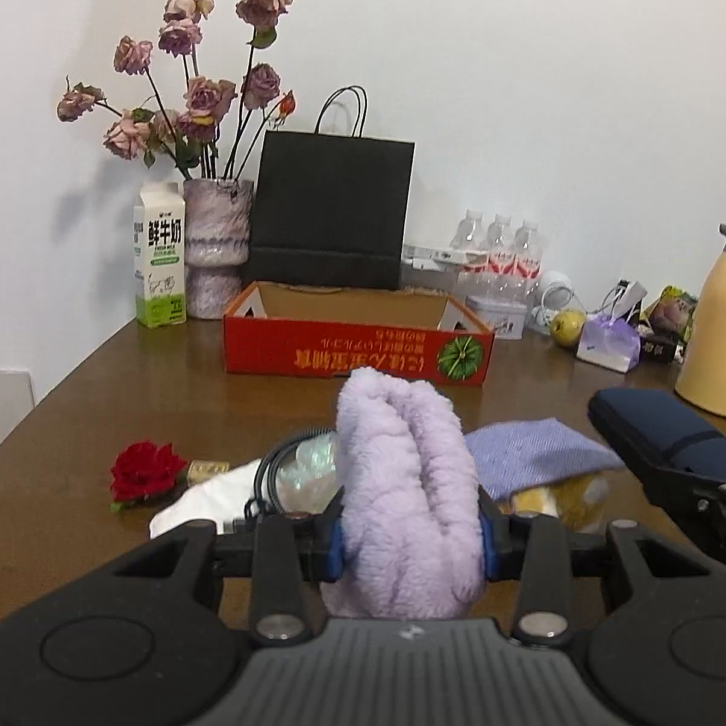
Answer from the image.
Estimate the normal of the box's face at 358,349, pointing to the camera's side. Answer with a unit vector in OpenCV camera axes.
x=0.06, y=0.38, z=-0.92
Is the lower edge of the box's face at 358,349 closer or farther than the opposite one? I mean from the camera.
Farther
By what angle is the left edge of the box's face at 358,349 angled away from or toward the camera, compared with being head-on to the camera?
3 degrees toward the camera
